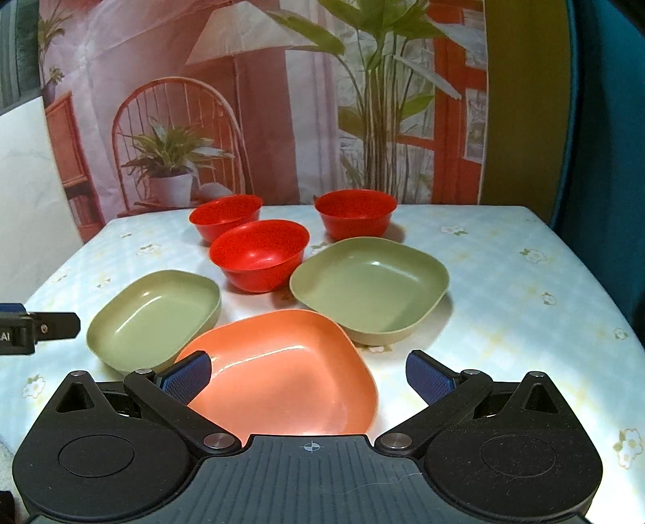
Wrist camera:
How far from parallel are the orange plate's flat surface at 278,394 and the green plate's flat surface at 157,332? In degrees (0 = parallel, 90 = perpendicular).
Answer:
1°.
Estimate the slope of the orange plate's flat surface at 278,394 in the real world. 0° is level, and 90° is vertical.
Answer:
3°.
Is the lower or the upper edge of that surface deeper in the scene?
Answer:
The upper edge.
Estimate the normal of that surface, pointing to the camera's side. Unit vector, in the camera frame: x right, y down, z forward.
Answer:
(-0.06, -0.81, -0.58)
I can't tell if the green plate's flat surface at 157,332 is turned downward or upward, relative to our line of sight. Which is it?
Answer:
Upward.
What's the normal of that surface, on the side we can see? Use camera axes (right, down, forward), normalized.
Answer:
(-0.04, -0.81, -0.59)
